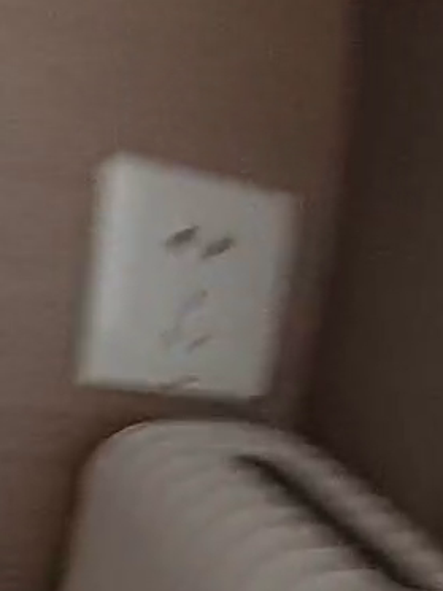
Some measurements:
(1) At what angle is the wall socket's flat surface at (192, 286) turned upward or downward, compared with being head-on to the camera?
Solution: 14 degrees downward
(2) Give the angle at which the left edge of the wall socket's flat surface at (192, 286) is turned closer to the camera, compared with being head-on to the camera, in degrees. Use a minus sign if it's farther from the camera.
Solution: 32
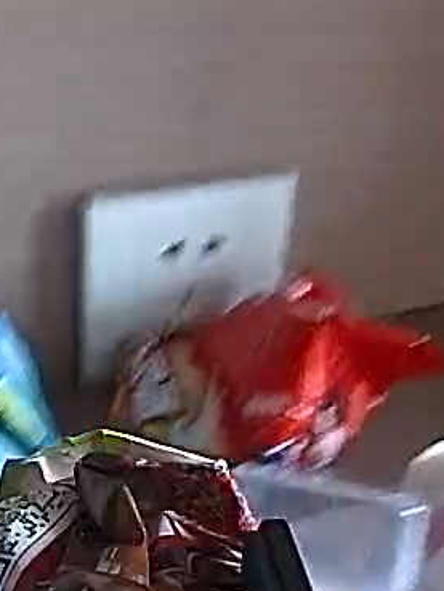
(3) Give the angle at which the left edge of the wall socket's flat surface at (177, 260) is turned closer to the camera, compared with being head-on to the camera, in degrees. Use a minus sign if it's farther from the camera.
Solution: 23
